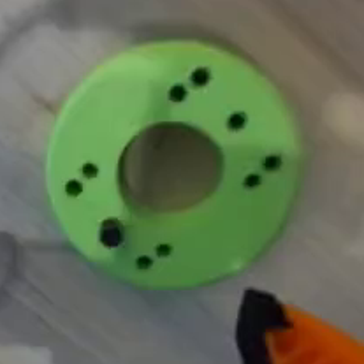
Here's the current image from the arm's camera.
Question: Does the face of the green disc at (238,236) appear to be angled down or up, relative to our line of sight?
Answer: down

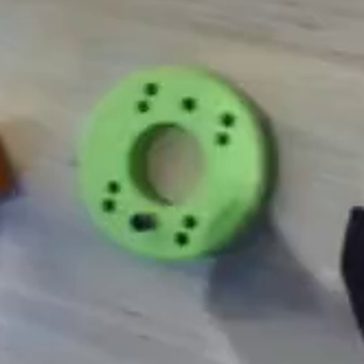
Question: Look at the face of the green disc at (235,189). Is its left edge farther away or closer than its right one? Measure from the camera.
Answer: farther away

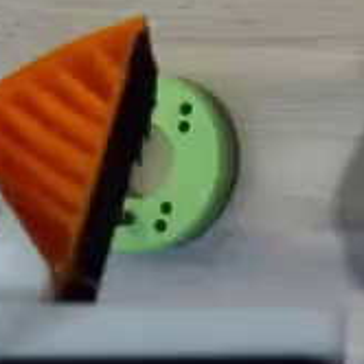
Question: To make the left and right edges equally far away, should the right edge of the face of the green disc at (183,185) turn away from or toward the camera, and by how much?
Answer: turn it 22 degrees away from the camera

